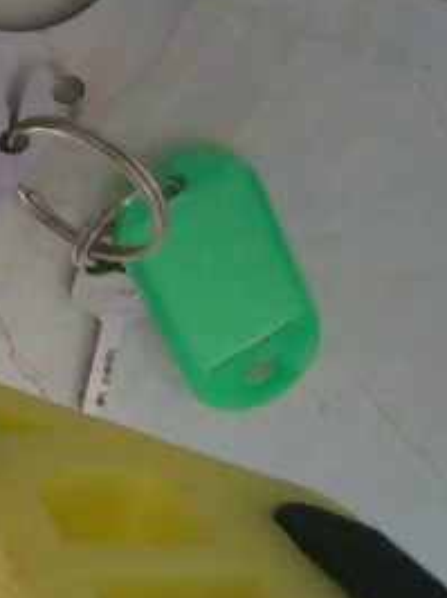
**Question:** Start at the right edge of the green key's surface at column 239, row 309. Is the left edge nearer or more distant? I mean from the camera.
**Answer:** Nearer

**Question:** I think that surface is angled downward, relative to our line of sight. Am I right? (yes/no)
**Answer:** Yes

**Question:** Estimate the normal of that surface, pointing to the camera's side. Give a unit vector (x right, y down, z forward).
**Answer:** x=0.48, y=0.57, z=-0.66

